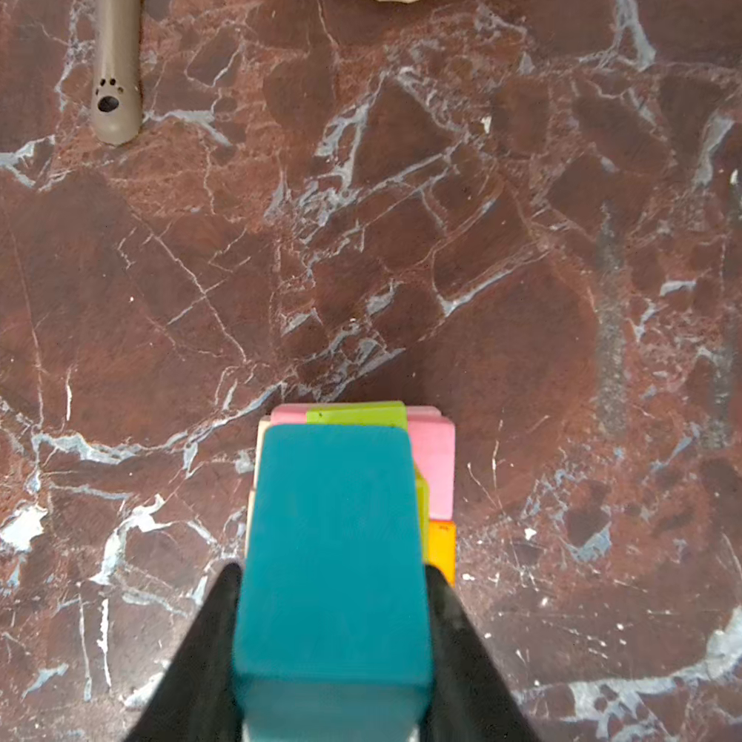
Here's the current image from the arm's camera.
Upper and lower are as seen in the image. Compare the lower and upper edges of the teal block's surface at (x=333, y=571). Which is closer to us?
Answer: Lower
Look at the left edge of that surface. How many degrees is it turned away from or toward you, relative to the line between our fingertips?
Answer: 0 degrees
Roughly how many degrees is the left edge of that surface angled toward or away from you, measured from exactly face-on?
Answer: Toward by 1 degree
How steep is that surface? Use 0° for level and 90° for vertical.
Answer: 45 degrees
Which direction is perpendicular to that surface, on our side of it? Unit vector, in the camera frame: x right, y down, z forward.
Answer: [0.07, -0.67, -0.74]
